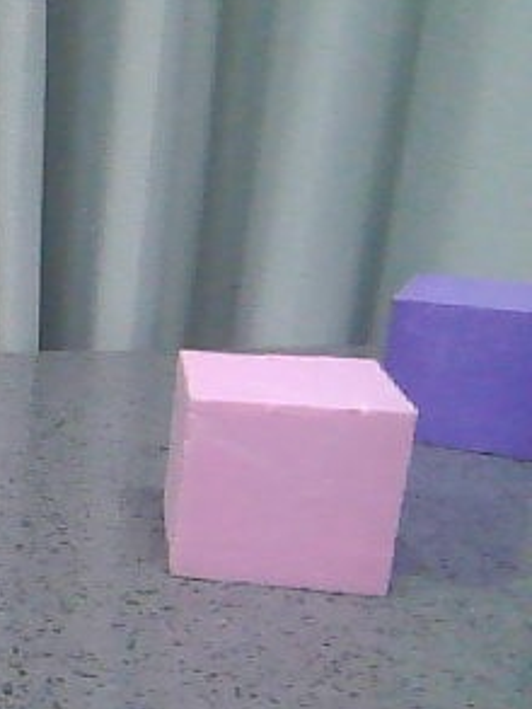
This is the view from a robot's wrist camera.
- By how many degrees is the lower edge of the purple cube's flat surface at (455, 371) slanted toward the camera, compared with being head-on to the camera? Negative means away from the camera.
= -14
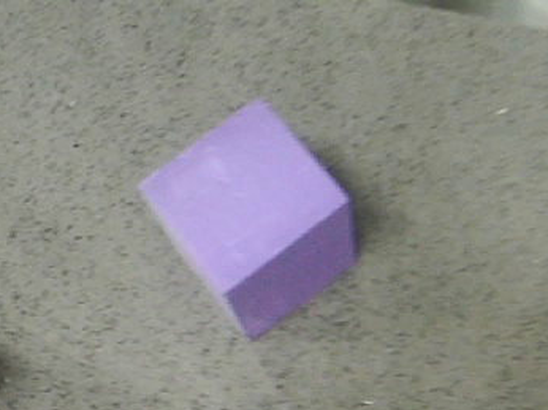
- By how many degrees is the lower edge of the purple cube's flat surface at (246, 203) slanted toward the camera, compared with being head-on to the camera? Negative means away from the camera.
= 27
